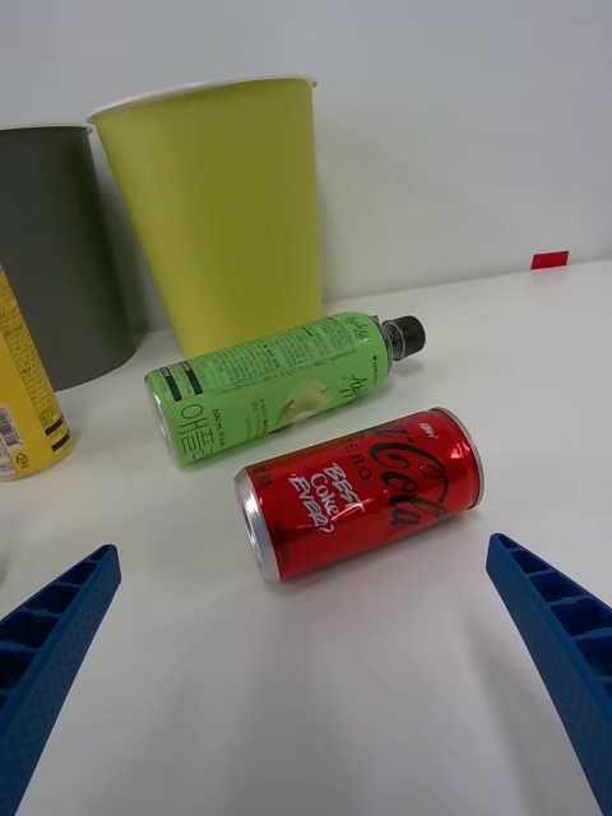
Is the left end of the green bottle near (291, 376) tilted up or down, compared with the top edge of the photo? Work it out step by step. Ends: left (160, 426); right (422, 326)
Result: down
